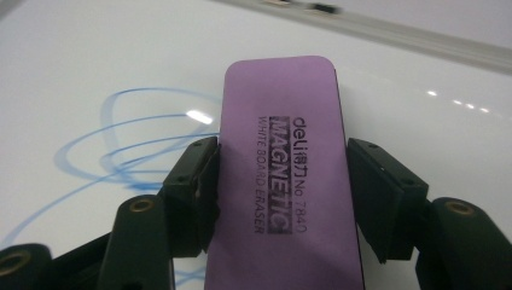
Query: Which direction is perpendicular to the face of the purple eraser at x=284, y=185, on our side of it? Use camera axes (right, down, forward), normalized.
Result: (-0.10, -0.39, -0.92)
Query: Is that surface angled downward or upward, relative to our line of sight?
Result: Up
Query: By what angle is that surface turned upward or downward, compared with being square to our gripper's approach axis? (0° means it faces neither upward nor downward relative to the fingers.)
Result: 41° up
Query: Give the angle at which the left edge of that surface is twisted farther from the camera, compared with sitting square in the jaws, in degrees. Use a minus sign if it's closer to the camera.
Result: 6
